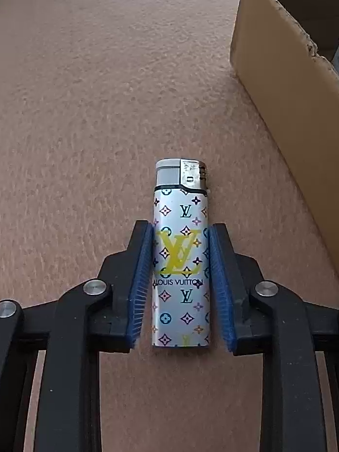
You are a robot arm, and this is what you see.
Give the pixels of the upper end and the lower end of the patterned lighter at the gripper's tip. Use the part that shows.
(179,158) and (180,347)
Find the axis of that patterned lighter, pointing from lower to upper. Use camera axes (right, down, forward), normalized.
(0.00, -0.99, 0.16)
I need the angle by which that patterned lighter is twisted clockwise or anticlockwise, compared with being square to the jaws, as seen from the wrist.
0 degrees
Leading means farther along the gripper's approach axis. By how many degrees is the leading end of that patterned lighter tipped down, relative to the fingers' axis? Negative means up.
-51
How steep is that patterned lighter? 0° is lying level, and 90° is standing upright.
6 degrees
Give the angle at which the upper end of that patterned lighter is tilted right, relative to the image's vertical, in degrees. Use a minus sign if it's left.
0
